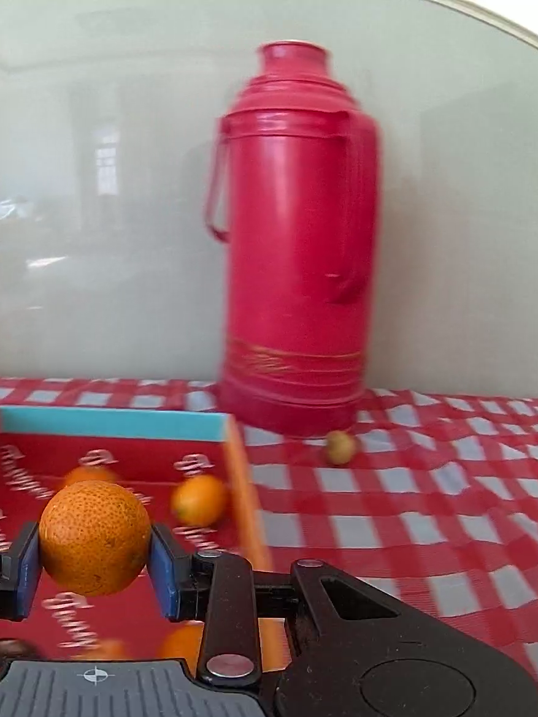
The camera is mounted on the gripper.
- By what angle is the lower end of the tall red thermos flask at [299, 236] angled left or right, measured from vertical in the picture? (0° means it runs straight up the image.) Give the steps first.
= Ends: lower [285, 435]; upper [285, 41]
Result: 0°
